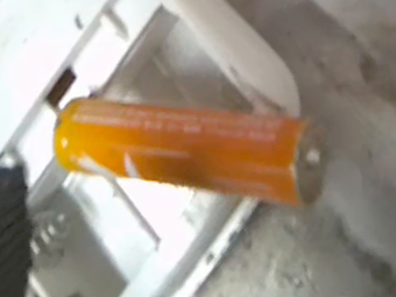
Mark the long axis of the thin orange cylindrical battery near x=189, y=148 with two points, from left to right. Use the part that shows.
x=56, y=128 and x=322, y=168
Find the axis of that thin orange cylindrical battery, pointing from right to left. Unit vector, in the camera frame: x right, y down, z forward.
[-0.88, -0.12, 0.46]
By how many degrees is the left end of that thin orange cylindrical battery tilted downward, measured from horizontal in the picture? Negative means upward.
-9
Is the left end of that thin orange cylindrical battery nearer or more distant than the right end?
More distant
